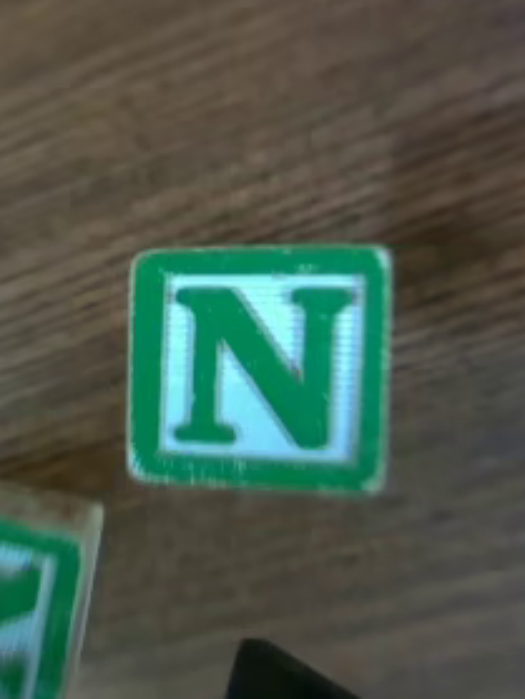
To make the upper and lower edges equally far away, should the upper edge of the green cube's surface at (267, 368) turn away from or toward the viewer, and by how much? 0°
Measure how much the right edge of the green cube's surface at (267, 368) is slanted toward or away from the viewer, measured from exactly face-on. 5° away
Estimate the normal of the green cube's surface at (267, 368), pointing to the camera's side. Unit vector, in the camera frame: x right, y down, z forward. (0.08, -0.03, -1.00)
